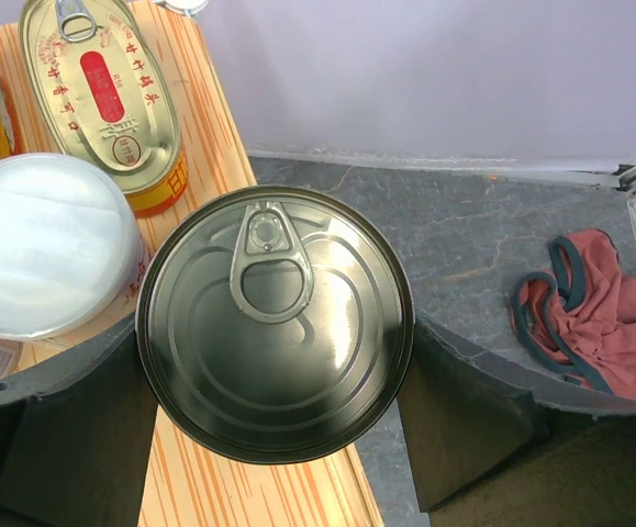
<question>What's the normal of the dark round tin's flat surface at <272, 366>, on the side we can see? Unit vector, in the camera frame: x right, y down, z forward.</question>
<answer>[0.13, -0.10, -0.99]</answer>
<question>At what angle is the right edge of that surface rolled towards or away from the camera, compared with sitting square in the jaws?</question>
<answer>3 deg away</answer>
